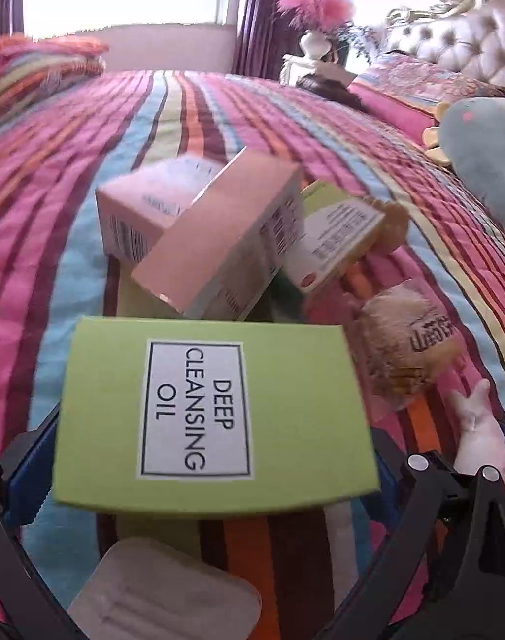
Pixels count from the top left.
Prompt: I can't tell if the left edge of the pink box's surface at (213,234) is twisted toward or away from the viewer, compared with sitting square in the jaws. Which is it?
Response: Away from the viewer

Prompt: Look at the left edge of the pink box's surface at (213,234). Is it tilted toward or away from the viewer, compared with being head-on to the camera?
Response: Away from the viewer

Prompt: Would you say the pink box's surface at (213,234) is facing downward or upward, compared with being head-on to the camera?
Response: Upward

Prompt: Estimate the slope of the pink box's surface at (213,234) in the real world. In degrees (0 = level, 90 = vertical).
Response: 25°

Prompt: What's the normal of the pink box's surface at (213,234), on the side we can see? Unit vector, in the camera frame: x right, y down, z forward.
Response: (-0.08, -0.34, -0.94)

